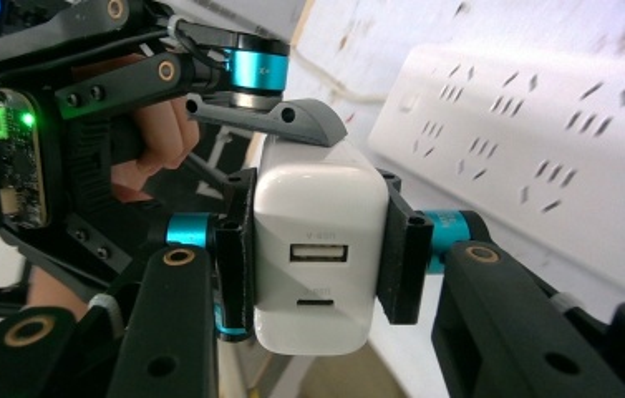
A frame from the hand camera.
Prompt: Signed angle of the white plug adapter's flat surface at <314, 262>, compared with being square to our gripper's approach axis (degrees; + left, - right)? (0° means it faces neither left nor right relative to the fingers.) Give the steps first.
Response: Normal (right, down, forward): [0.10, 0.28, -0.95]
Fingers: [-0.11, -0.31, 0.95]
Result: 0

